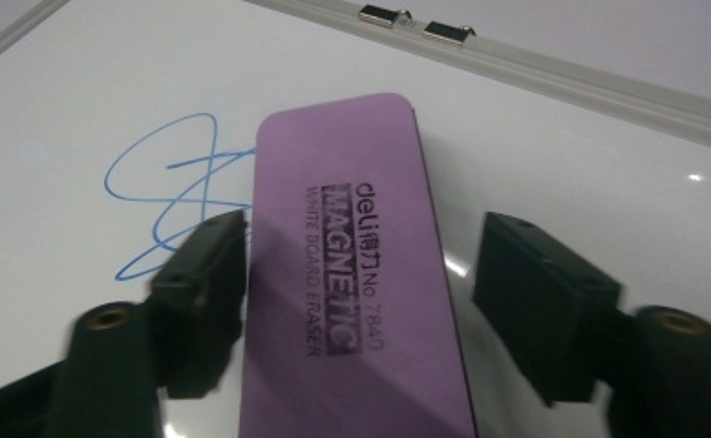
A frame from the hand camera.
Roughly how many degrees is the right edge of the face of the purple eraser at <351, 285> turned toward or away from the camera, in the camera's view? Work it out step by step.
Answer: Normal (right, down, forward): x=-0.10, y=-0.42, z=-0.90
Result: 6° toward
